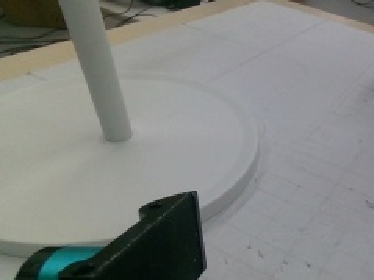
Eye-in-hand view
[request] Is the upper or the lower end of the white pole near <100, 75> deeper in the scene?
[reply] Lower.
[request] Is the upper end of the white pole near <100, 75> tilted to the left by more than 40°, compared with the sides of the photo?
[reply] Nope.
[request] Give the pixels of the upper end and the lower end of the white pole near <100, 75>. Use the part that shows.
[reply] <78, 0> and <120, 140>
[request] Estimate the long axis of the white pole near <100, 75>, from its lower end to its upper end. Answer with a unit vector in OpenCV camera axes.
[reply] [-0.09, -0.84, -0.54]
